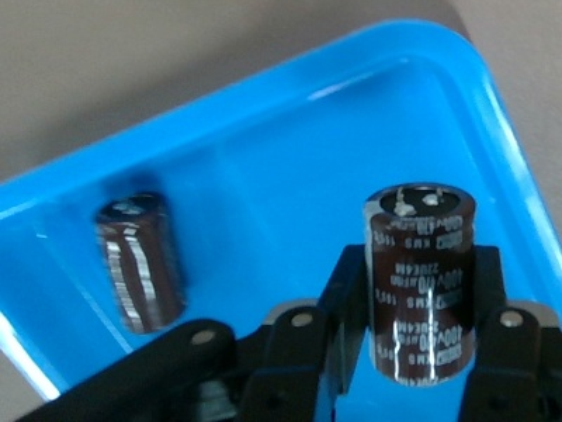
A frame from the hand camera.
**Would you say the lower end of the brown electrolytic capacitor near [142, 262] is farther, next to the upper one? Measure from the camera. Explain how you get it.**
Ends: lower [156, 330]; upper [128, 196]
Axis, upper to lower (right, down, forward): [0.16, 0.91, 0.37]
Result: yes

